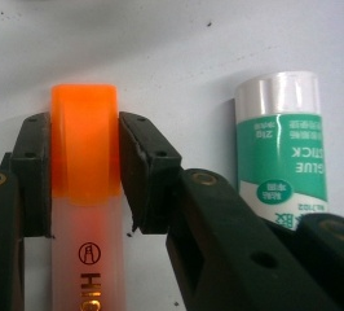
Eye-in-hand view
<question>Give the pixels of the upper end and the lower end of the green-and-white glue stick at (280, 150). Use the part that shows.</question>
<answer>(277, 72) and (284, 228)</answer>
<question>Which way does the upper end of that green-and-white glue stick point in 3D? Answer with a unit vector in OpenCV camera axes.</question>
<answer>x=0.00, y=-0.99, z=0.13</answer>
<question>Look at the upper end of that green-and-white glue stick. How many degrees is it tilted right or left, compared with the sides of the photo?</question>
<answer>2 degrees left</answer>
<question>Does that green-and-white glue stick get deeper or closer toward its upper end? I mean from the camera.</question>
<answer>deeper</answer>
